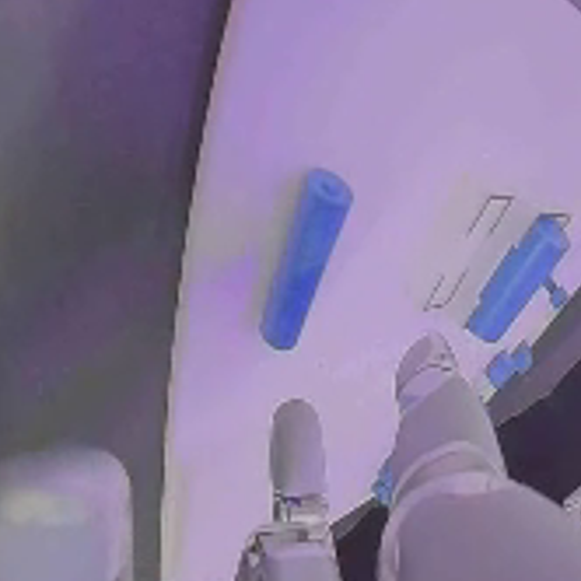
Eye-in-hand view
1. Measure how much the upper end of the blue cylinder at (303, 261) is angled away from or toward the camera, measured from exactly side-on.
35° toward.
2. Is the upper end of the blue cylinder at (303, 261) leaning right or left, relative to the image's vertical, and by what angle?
20° right.
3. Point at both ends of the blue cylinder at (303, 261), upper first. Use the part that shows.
(336, 174) and (273, 347)
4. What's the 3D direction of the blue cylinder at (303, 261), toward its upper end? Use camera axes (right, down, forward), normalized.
x=0.31, y=-0.74, z=-0.60
